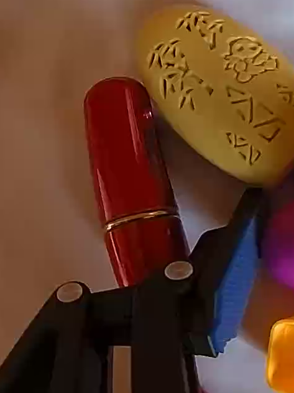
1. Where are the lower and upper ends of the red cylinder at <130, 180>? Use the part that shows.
<156, 280> and <114, 77>
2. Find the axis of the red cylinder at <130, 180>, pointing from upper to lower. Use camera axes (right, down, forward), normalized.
[0.21, 0.95, -0.22]
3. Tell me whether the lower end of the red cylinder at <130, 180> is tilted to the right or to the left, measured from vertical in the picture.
To the right
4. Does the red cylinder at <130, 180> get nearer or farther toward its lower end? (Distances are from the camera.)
Nearer
